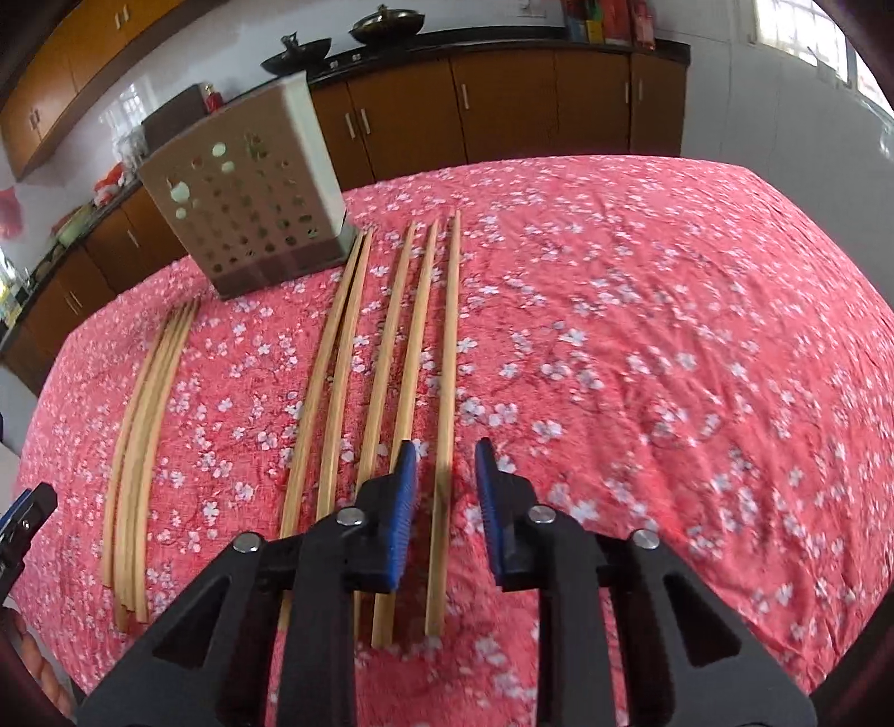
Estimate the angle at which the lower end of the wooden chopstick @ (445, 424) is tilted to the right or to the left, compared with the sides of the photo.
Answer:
3° to the left.
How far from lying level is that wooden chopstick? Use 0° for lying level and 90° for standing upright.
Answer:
1°.
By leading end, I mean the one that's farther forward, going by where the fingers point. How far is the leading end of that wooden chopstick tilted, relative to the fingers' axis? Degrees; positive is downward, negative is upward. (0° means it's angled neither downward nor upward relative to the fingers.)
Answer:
-39
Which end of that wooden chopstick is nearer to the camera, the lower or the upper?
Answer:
The lower end.
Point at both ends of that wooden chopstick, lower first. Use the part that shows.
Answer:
(434, 636) and (457, 209)
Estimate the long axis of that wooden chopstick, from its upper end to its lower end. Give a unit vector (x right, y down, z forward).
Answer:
x=-0.05, y=0.80, z=-0.60
